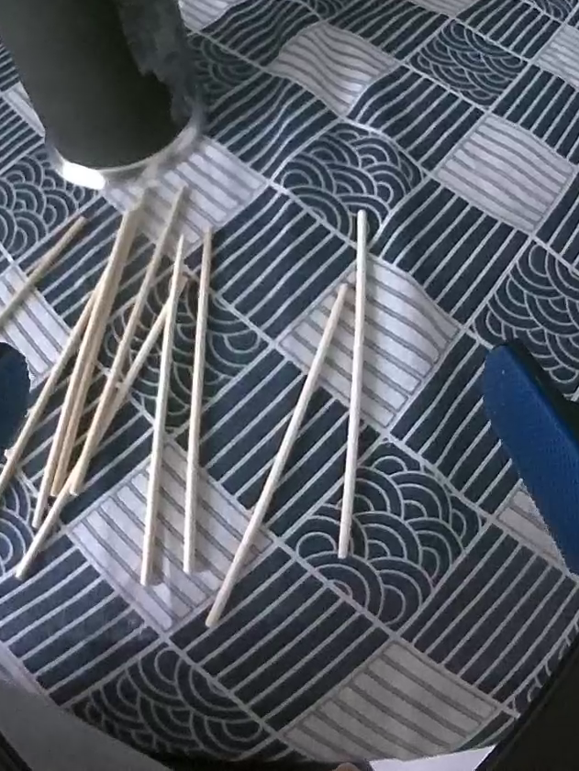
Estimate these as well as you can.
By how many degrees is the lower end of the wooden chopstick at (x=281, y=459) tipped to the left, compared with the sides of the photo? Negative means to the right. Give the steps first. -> Ends: lower (x=208, y=627); upper (x=345, y=284)
Result: 22
